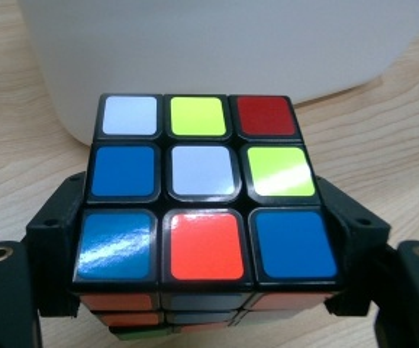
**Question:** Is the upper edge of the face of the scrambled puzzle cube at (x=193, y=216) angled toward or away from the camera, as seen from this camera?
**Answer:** away

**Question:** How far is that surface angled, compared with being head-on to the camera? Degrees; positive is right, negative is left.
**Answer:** 5

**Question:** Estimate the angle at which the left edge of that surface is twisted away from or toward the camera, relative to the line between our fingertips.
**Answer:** 1 degree away

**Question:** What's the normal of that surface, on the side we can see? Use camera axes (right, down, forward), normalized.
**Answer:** [0.12, -0.54, -0.83]

